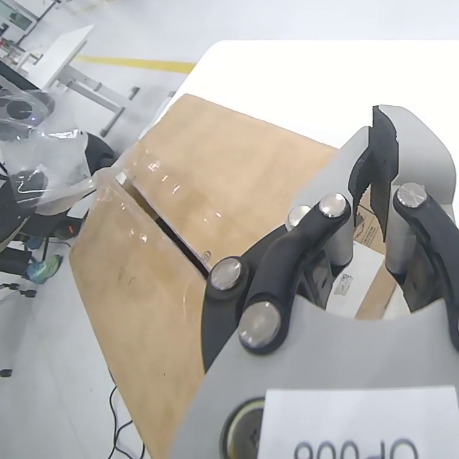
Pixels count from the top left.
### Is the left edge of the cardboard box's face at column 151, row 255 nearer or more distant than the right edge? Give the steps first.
Normal (right, down, forward): x=-0.73, y=-0.24, z=-0.64
Result: More distant.

